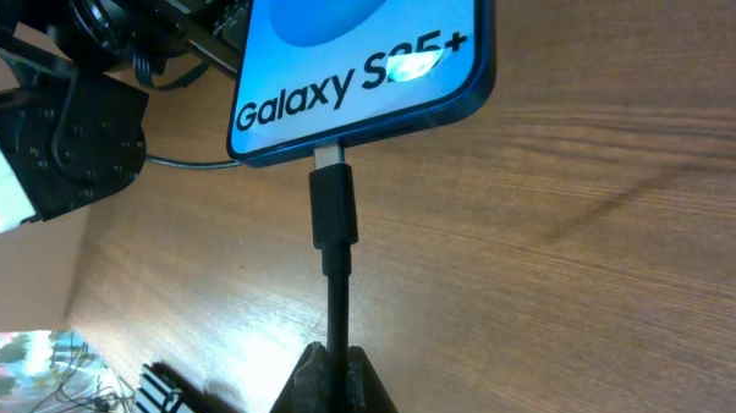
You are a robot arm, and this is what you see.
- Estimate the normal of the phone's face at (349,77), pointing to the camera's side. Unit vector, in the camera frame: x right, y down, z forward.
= x=-0.52, y=-0.24, z=-0.82
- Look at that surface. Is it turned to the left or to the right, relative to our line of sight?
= left
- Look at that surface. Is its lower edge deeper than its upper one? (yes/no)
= no
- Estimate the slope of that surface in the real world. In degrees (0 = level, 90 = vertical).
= 3°
